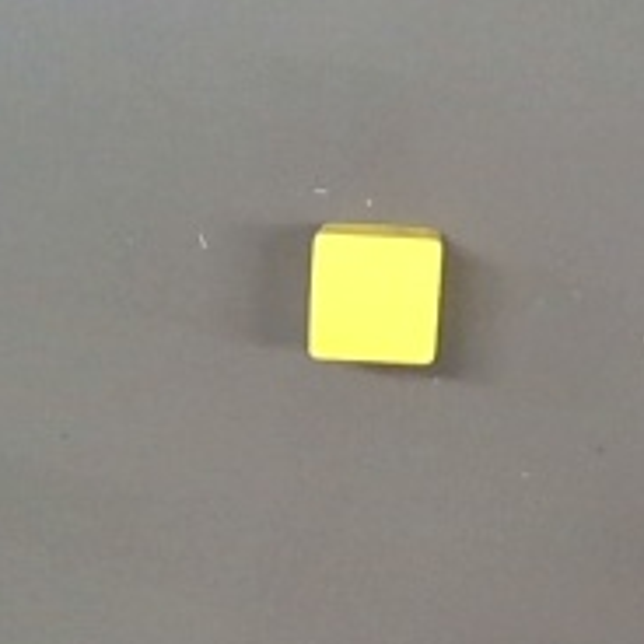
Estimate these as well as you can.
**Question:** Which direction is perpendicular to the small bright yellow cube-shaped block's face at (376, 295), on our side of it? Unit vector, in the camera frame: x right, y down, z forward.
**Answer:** [-0.10, 0.15, -0.98]

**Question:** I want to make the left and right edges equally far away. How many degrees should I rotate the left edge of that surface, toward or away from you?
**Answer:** turn it 4° toward me

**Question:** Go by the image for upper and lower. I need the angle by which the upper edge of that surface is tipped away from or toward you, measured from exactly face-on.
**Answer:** 8° toward

